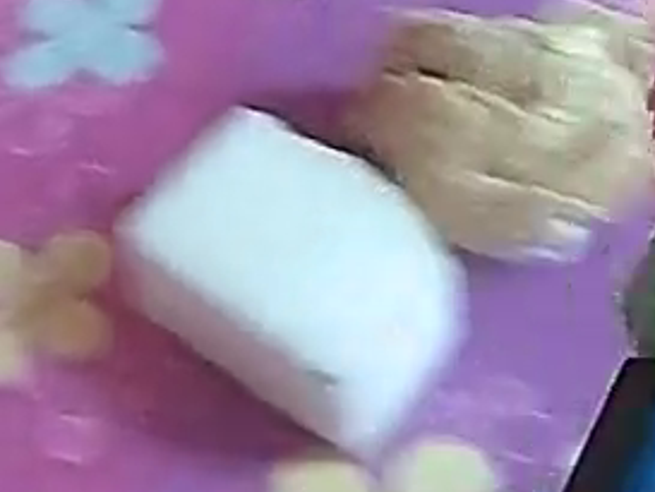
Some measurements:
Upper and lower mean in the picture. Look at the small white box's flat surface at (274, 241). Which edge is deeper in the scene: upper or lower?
The upper edge
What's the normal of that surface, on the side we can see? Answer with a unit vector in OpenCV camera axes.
x=-0.07, y=-0.56, z=-0.83
